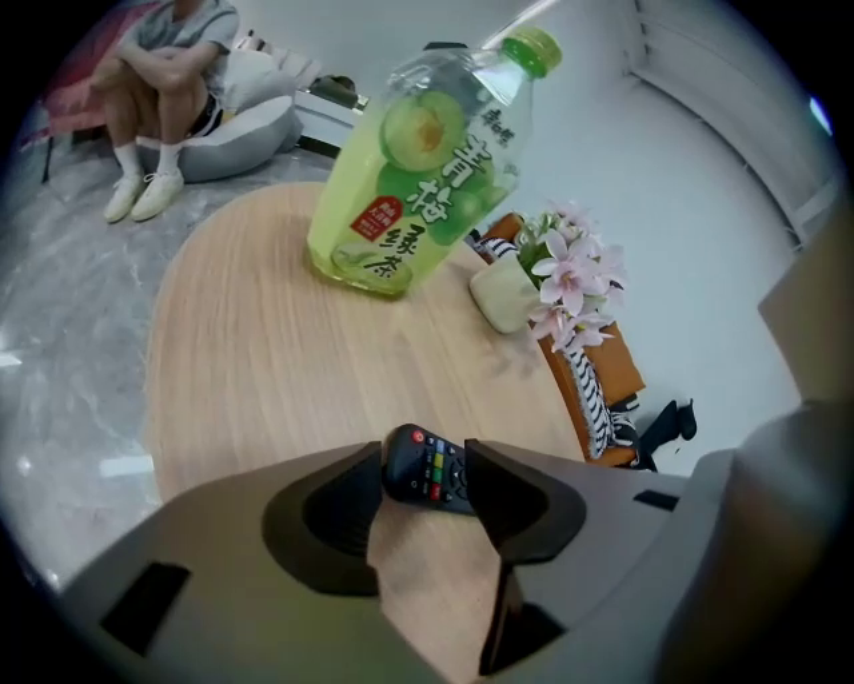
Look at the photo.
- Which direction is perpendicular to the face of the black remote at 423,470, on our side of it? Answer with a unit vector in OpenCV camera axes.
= x=0.53, y=-0.50, z=-0.69
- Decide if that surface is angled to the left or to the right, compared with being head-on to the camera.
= Right.
